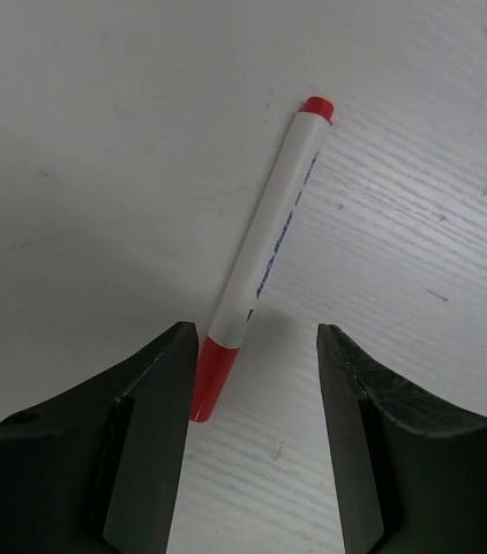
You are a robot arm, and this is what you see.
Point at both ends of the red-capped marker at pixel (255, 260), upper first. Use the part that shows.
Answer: (320, 97) and (191, 420)
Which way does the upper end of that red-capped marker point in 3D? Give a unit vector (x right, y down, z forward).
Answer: x=0.37, y=-0.93, z=-0.05
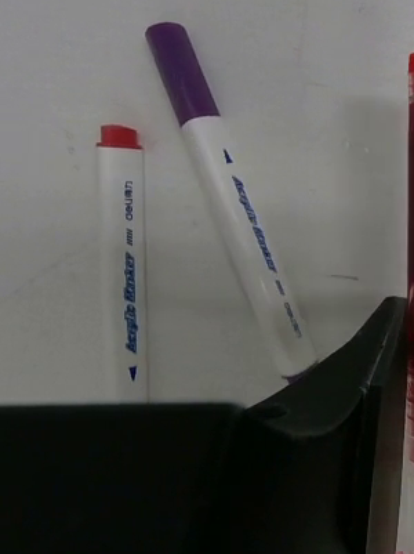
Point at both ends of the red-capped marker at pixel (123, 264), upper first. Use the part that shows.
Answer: (121, 125) and (125, 403)
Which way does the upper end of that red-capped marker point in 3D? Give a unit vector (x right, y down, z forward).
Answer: x=-0.01, y=-0.98, z=-0.17
